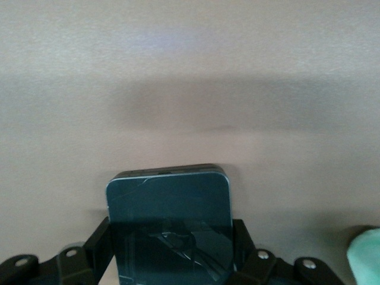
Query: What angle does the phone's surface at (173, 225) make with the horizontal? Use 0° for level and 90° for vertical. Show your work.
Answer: Normal (right, down, forward): (-0.04, 0.13, -0.99)
Up: (0.01, 0.26, -0.97)
Result: 8°.
